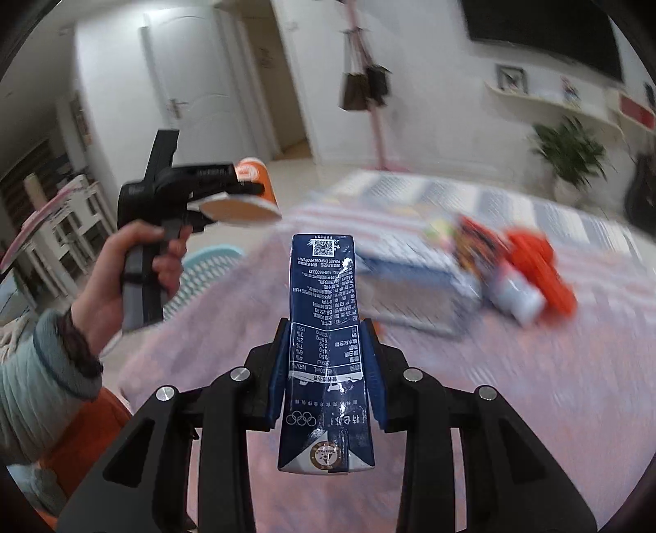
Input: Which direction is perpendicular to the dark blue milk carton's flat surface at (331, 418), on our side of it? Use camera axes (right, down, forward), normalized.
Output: [0.00, -0.67, -0.74]
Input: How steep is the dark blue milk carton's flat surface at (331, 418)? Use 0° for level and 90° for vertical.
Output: 14 deg
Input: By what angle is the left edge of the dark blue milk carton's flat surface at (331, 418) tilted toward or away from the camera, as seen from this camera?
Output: 0 deg
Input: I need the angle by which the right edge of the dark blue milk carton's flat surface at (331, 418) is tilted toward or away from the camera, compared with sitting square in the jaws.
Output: 0 deg
